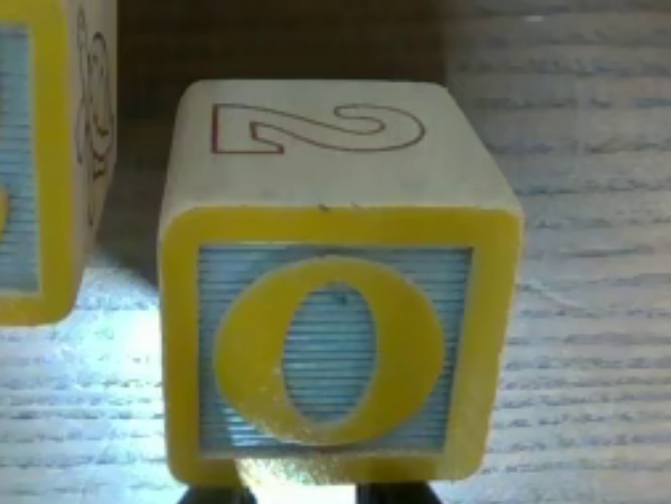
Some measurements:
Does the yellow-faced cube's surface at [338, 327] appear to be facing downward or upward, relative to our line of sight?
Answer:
downward
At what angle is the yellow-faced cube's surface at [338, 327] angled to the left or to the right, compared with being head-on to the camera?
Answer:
6° to the right
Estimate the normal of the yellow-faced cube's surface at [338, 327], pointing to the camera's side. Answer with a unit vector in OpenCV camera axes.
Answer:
[0.08, 0.45, -0.89]
